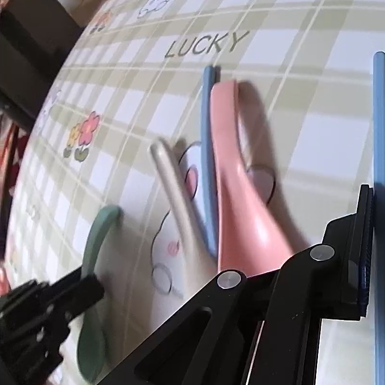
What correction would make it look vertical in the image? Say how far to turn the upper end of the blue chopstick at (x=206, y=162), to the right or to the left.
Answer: turn it 2° right
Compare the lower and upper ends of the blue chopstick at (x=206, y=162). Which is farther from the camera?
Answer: upper
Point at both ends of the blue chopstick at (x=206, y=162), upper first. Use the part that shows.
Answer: (x=208, y=65) and (x=216, y=259)
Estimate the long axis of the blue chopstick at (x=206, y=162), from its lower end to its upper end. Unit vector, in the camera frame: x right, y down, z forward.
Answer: (-0.02, -0.93, 0.38)
